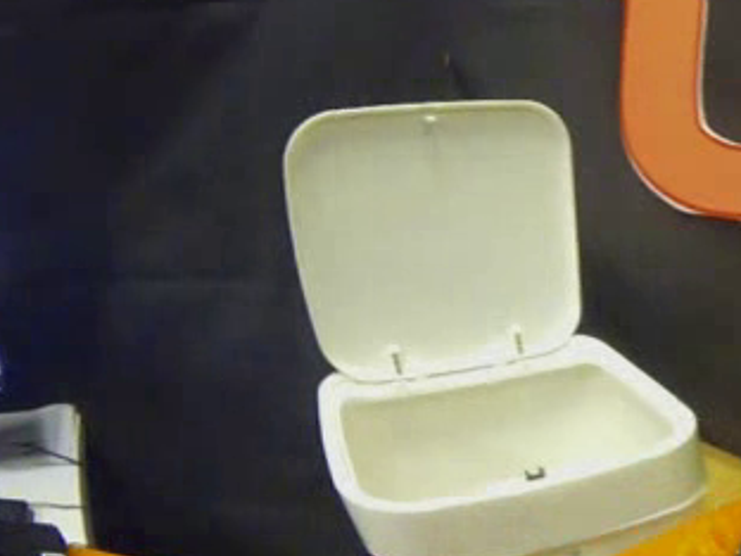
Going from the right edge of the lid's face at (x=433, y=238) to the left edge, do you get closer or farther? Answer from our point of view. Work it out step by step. Normal (right, down, forward): (0.11, 0.31, -0.95)
Result: closer
